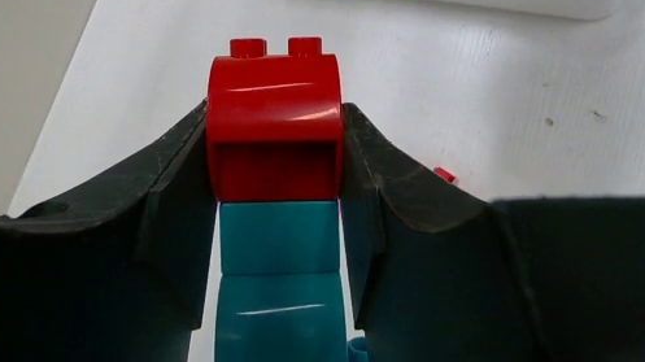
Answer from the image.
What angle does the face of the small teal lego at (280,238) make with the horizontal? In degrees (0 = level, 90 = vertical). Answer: 32 degrees.
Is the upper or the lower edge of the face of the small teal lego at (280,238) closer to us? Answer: Upper.
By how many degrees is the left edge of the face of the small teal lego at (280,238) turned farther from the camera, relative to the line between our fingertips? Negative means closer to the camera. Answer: 1
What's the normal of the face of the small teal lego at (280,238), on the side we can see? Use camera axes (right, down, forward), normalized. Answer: x=0.02, y=0.18, z=-0.98
